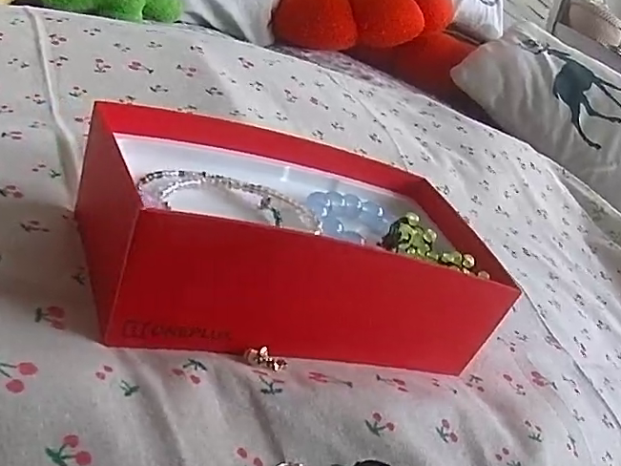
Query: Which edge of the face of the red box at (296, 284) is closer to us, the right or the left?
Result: Left
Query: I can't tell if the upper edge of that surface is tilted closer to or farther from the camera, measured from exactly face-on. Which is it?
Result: Closer
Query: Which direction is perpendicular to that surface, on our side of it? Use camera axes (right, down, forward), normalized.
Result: (0.38, 0.55, -0.75)
